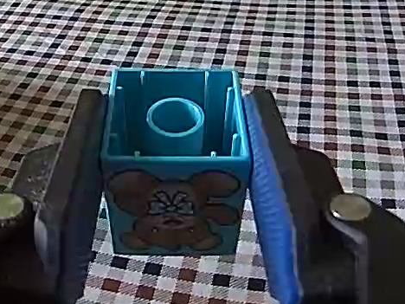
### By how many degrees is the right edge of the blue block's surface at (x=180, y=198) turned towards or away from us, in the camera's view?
2° towards us

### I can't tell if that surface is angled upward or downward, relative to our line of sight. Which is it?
downward

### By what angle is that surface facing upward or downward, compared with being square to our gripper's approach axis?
10° downward

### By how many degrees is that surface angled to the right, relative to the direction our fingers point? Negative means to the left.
-2

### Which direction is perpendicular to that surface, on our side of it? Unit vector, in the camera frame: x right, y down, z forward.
(0.01, 0.70, -0.71)

